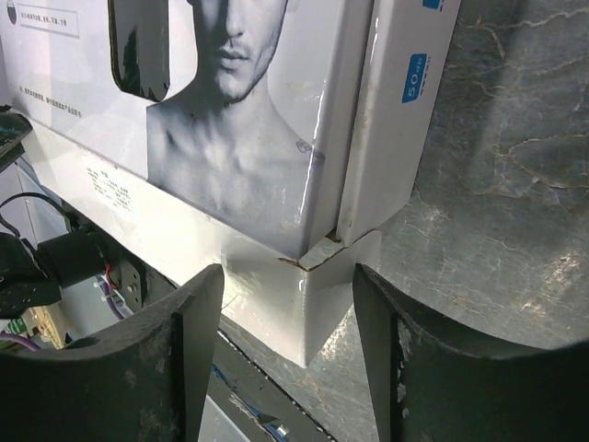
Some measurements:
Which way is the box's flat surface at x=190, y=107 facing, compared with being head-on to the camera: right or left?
Left
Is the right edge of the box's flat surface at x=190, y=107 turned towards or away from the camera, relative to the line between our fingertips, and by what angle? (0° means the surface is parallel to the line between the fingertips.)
38° towards the camera
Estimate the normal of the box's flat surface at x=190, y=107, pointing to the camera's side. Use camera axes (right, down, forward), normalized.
(-0.61, 0.23, -0.75)
